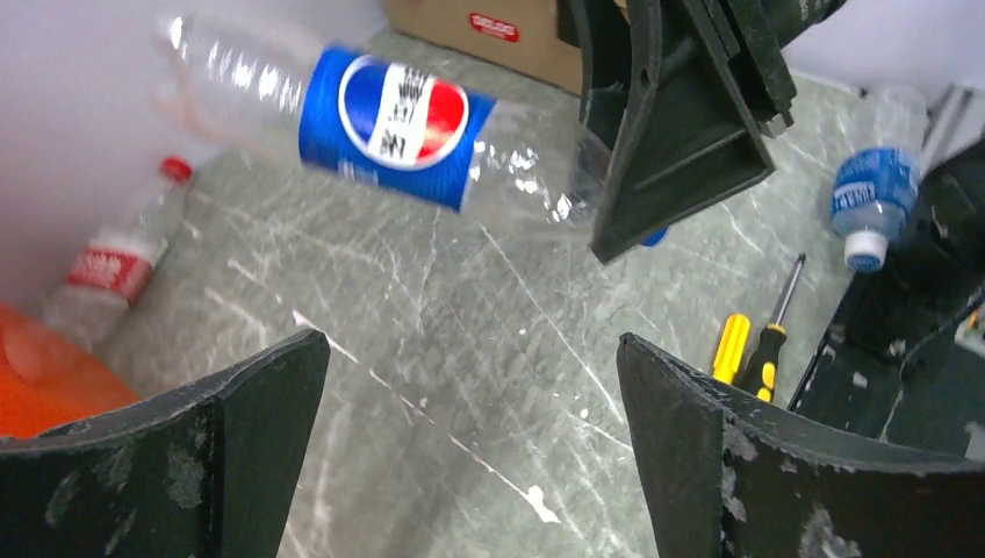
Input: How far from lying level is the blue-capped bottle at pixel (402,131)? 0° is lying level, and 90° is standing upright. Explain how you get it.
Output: Ends: right (605,194); left (155,56)
Axis, left to right (right, down, forward): (0.96, 0.27, 0.12)
Up: (-0.10, -0.52, -0.85)
Result: 20 degrees
